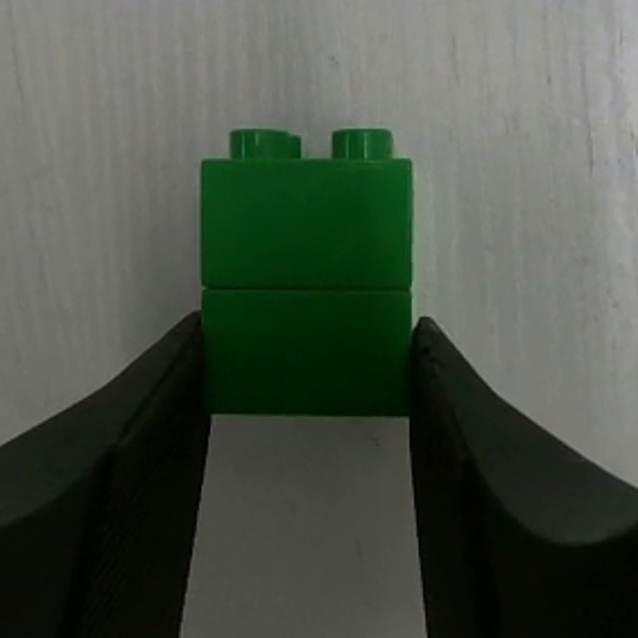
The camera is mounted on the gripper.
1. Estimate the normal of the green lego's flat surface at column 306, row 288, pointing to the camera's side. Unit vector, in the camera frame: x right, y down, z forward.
x=-0.07, y=0.10, z=-0.99
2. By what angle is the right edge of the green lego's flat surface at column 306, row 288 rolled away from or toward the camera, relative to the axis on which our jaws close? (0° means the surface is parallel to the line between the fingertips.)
2° toward
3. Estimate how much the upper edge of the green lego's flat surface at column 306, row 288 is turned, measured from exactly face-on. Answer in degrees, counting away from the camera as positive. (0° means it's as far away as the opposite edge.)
-4
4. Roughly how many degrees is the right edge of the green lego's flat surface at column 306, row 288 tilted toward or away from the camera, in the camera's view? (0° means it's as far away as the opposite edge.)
5° toward
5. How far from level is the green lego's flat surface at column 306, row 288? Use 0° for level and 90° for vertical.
6°
